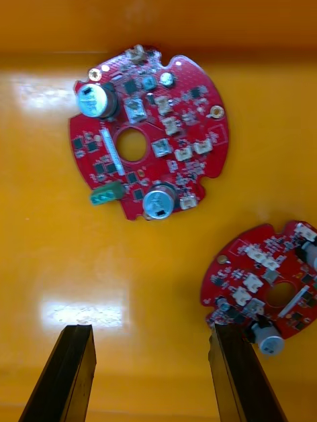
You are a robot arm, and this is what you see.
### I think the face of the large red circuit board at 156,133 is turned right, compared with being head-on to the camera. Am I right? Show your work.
Normal (right, down, forward): (-0.19, 0.31, -0.93)
Result: No.

